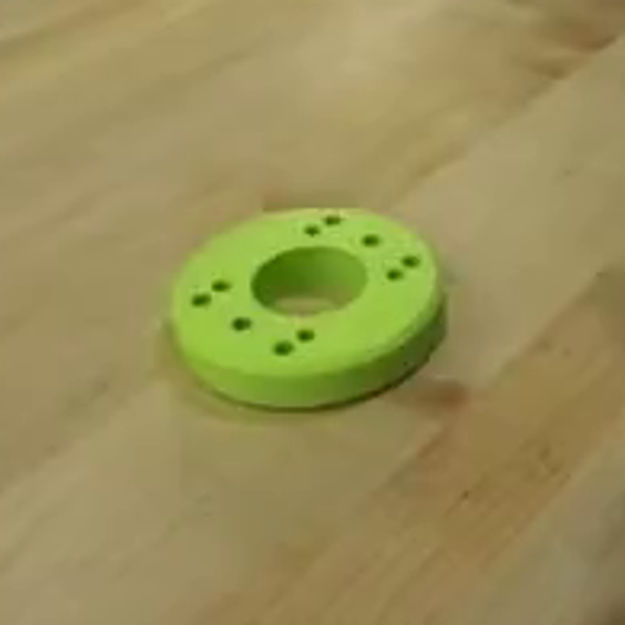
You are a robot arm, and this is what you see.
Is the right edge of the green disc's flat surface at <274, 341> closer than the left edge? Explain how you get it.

Normal (right, down, forward): (-0.12, -0.74, -0.66)
Result: Yes.

